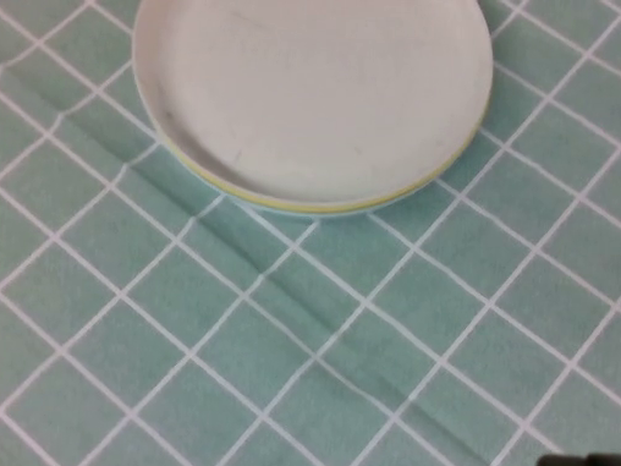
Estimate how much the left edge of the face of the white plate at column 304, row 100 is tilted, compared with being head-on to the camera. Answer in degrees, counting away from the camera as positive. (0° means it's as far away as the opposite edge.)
-2

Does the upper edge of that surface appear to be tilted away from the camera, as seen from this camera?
yes

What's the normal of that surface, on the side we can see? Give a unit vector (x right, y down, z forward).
(0.04, -0.47, -0.88)

